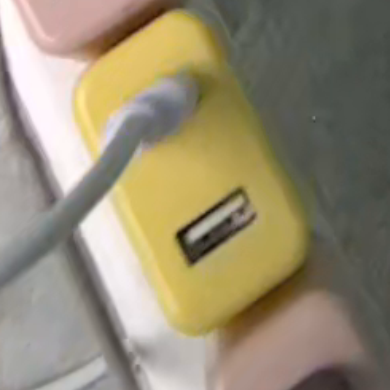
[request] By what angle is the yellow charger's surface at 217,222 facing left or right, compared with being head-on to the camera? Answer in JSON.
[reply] {"direction": "none", "degrees": 0}
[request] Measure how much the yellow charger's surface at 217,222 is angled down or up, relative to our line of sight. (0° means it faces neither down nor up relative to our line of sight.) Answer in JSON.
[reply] {"direction": "up", "degrees": 4}
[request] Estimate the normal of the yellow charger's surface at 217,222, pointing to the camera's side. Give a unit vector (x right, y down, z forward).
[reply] [-0.01, -0.09, -1.00]
